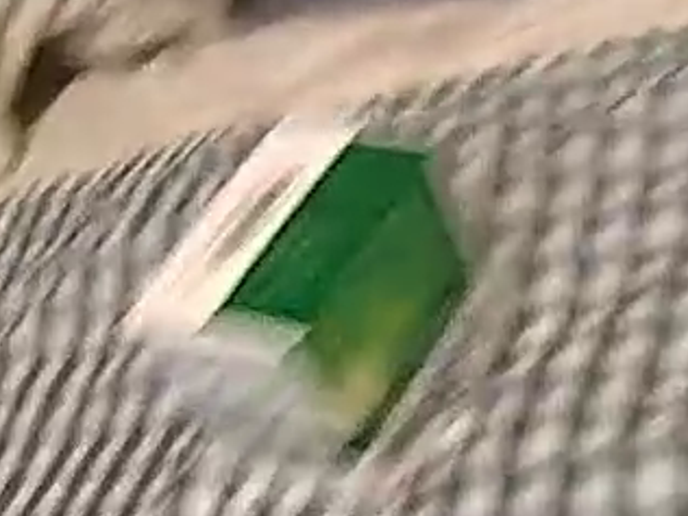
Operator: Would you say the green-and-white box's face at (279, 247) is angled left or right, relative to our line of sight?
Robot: left
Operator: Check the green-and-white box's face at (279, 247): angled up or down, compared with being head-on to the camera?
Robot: up
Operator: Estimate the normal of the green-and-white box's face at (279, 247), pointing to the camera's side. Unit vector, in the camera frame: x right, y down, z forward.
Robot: x=-0.38, y=-0.72, z=-0.58
